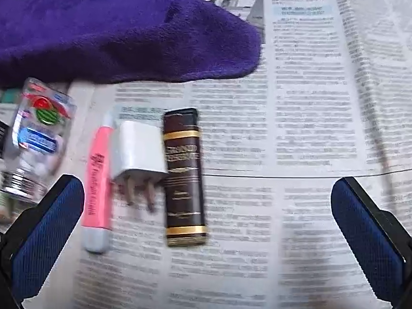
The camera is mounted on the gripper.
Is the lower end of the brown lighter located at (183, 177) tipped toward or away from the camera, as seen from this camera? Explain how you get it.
Ends: lower (185, 245); upper (182, 108)
Axis, upper to lower (right, down, forward): [0.05, 0.93, -0.36]
Result: toward
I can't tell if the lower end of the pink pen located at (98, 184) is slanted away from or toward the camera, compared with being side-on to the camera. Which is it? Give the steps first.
Ends: lower (98, 253); upper (102, 114)
Axis, upper to lower (right, down, forward): [0.09, 0.93, -0.36]
Result: toward
